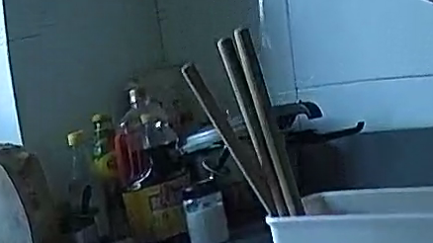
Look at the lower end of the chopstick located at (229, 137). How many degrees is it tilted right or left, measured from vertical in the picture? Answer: right by 31 degrees
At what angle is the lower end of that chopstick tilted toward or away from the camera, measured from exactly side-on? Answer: away from the camera by 8 degrees
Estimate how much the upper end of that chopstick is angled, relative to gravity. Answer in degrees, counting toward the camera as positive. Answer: 6
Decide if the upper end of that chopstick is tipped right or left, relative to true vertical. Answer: left
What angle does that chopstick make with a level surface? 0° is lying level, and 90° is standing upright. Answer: 69 degrees
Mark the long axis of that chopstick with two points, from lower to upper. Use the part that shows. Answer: (274, 212) and (185, 64)
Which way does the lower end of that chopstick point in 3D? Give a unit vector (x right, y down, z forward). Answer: (0.51, 0.85, 0.10)
